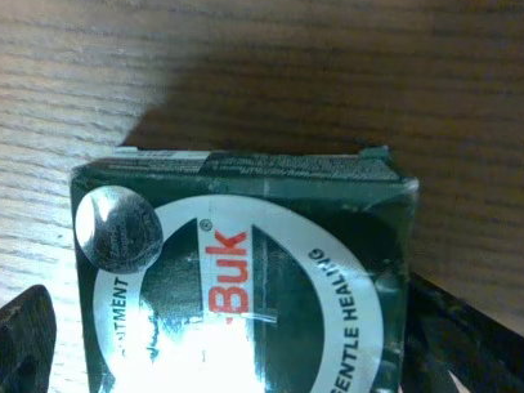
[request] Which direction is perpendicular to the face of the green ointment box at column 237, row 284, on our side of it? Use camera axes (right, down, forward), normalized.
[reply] x=-0.04, y=0.29, z=-0.96
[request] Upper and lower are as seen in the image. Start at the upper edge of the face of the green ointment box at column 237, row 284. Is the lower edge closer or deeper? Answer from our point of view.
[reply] Deeper.
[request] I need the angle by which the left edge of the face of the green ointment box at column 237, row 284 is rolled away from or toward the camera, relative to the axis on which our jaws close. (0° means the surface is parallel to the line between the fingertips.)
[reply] Away from the camera by 9 degrees.
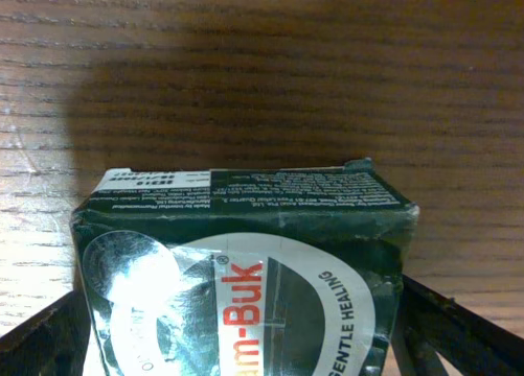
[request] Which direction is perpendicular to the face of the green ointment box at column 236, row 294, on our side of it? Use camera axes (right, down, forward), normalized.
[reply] x=0.13, y=0.41, z=-0.90
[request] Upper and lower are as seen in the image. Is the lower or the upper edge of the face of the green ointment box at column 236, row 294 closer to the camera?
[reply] The upper edge.
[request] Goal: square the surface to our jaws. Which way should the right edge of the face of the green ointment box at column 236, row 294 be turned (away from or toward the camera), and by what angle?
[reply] Turn it toward the camera by 2 degrees.
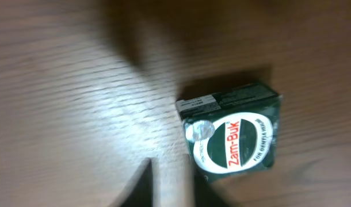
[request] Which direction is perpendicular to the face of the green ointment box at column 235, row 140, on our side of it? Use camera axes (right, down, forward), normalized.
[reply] x=0.19, y=0.48, z=-0.86
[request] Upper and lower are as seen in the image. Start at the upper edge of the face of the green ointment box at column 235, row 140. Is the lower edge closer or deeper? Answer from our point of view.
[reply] Deeper.
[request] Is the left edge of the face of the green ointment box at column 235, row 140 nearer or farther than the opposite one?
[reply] Nearer.
